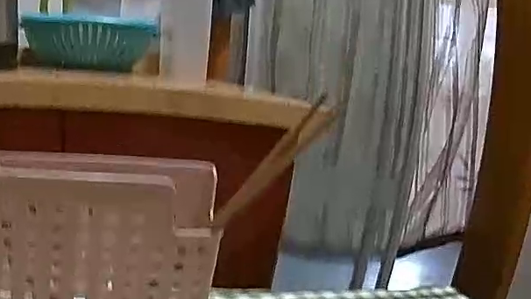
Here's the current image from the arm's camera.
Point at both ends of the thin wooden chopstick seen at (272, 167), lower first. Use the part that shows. (213, 227) and (329, 106)
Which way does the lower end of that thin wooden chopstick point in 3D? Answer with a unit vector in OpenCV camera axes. [-0.67, 0.70, 0.26]
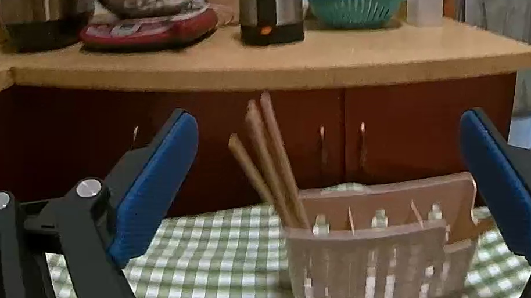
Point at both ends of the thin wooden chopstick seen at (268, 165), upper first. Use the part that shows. (248, 100) and (290, 230)
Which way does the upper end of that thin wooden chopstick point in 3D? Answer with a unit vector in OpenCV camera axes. [-0.25, -0.85, -0.46]
